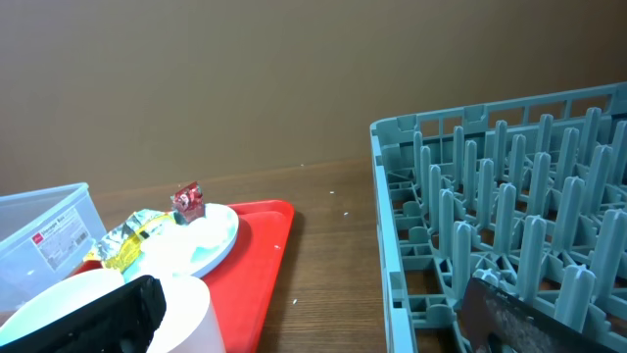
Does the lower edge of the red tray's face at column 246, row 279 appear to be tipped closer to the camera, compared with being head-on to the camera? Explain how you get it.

Normal (right, down, forward): (-0.20, -0.88, -0.44)
Result: Yes

